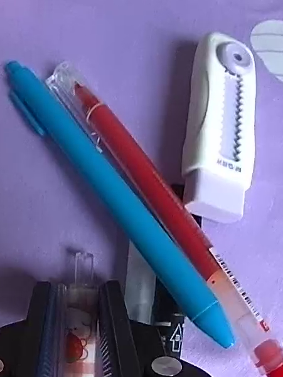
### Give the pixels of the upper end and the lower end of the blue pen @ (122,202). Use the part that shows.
(7,63) and (233,344)

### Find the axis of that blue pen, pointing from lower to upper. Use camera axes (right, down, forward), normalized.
x=-0.59, y=-0.69, z=0.42

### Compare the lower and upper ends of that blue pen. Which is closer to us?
The lower end.

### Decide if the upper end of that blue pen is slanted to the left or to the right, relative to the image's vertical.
To the left.

